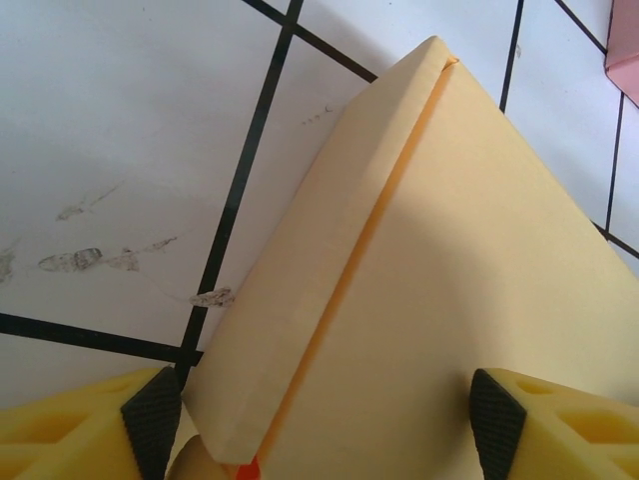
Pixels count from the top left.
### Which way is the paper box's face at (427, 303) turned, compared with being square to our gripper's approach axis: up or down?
up

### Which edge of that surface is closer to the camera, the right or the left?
left

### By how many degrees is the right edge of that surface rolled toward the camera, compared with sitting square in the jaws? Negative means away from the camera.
-30

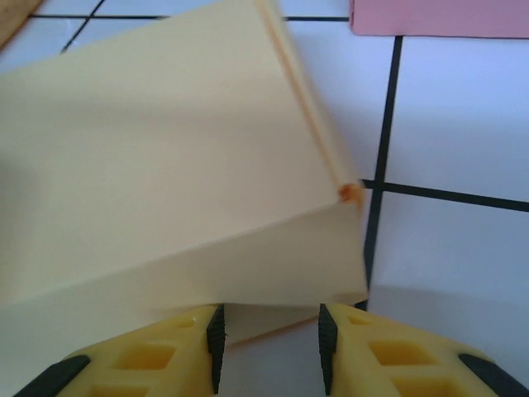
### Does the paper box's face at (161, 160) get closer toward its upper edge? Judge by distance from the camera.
no

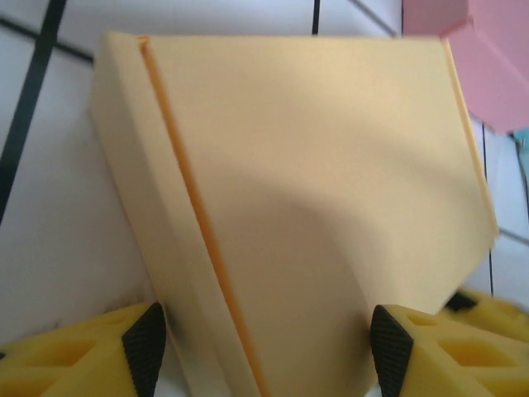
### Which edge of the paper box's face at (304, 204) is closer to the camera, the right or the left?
left

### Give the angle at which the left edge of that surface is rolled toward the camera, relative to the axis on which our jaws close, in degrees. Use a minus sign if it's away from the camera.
33

